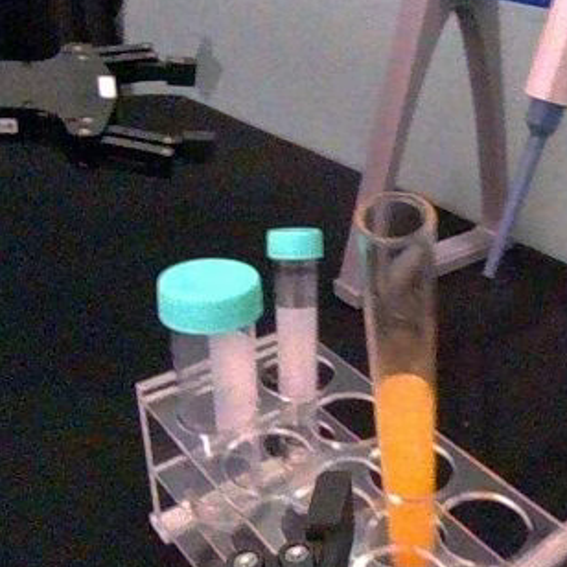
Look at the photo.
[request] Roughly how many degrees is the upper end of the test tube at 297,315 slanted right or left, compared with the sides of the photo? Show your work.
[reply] Ends: upper 295,228; lower 299,402
Result: 1 degree left
